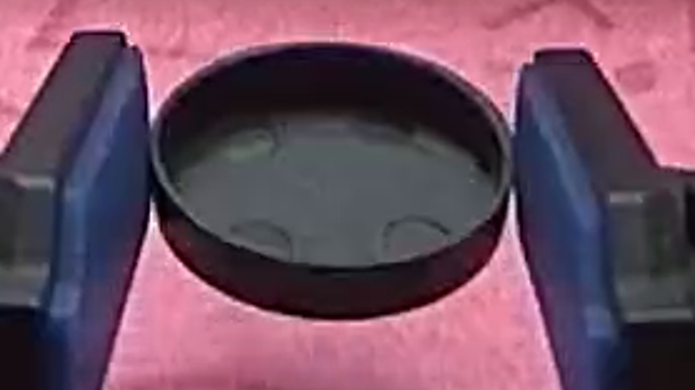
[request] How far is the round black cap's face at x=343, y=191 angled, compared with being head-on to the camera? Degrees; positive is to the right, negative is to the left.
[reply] 4
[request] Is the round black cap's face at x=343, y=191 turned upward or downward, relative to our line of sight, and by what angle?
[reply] upward by 48°
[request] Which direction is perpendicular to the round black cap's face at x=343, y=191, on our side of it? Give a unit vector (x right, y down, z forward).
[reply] [0.05, -0.75, -0.66]
